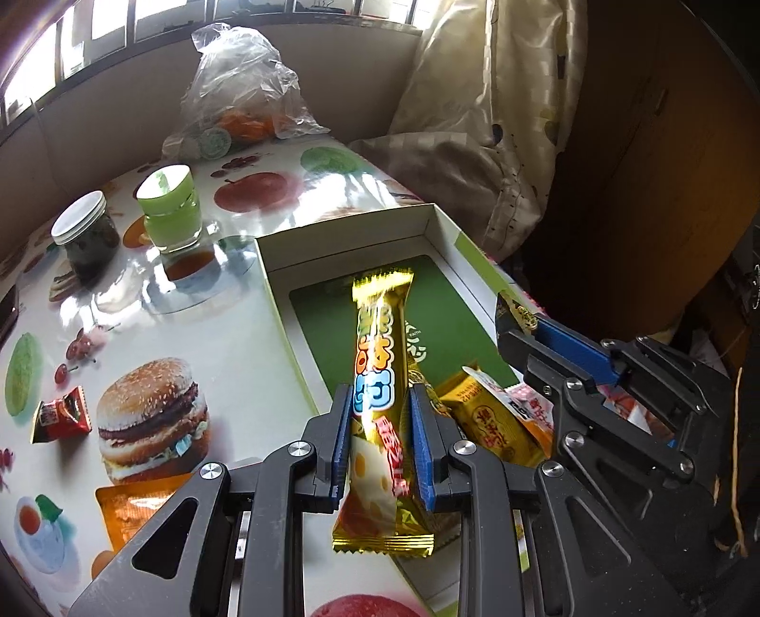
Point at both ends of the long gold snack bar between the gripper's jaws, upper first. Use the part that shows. (379, 271) and (380, 558)
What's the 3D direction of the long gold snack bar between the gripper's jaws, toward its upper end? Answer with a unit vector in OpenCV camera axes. (0.00, -0.79, 0.62)
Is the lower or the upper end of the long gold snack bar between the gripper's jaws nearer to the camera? the lower end
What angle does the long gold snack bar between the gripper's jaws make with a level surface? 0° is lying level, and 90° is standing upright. 1°
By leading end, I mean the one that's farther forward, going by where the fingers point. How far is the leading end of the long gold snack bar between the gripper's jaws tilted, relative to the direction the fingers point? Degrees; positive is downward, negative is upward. -39
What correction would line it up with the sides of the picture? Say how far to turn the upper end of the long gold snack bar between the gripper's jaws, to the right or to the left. 0°
